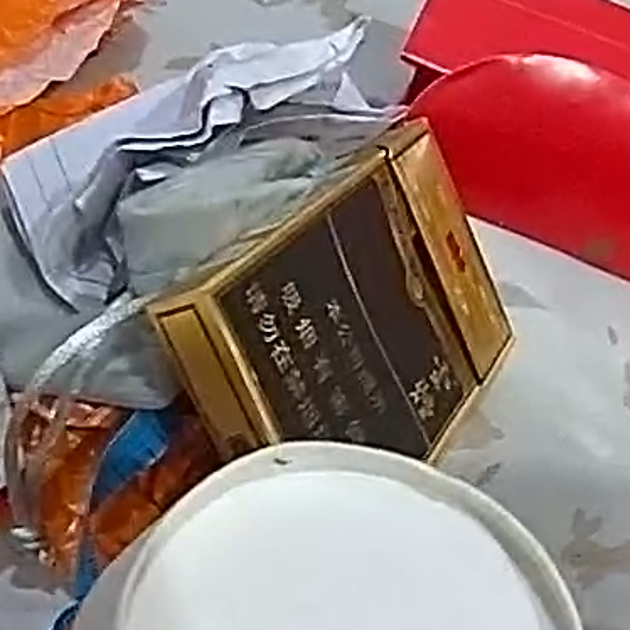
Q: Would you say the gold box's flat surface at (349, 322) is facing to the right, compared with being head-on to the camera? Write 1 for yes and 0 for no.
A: 1
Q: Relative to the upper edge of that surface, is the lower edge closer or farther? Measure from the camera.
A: closer
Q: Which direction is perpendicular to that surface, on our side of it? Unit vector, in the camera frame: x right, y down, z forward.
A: x=0.80, y=-0.21, z=-0.57
